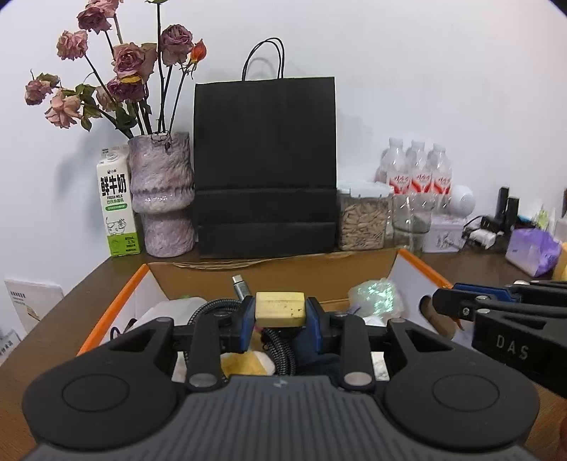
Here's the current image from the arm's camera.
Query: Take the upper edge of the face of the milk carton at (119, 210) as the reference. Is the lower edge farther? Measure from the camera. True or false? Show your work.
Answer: Normal (right, down, forward): [0.30, 0.27, -0.91]
Result: True
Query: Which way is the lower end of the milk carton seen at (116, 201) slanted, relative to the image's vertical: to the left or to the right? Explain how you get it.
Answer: Ends: lower (127, 256); upper (110, 146)
Result: Right
